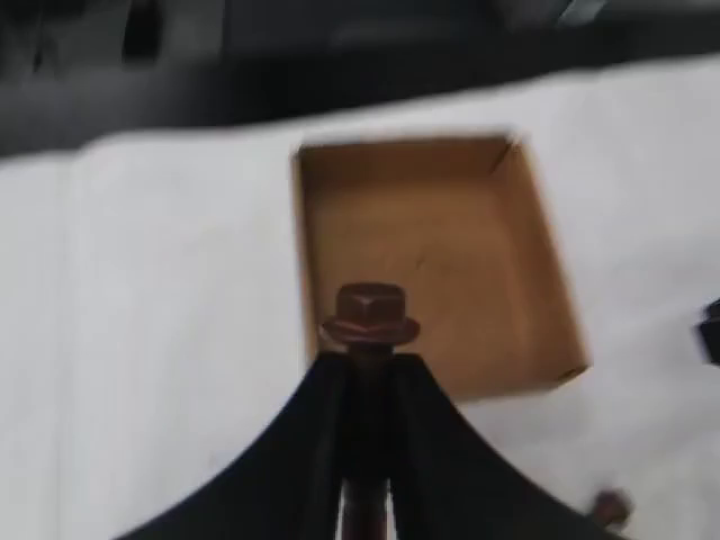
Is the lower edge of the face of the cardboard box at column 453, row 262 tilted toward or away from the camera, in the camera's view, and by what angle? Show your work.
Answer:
Normal (right, down, forward): [0.11, -0.35, -0.93]
Result: 22° toward
